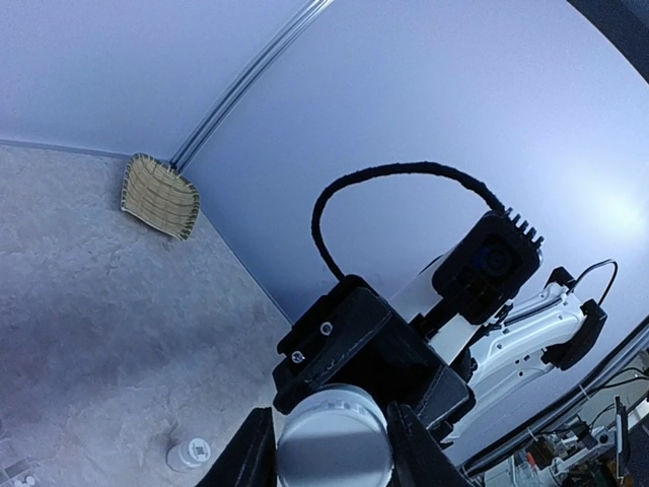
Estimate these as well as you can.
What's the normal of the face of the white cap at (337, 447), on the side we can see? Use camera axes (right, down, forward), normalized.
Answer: x=-0.08, y=-0.24, z=-0.97
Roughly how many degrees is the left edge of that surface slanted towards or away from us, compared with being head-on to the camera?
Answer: 3 degrees away
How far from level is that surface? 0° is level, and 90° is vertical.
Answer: 68 degrees
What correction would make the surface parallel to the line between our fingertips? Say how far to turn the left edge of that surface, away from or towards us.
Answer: turn it 4 degrees towards us
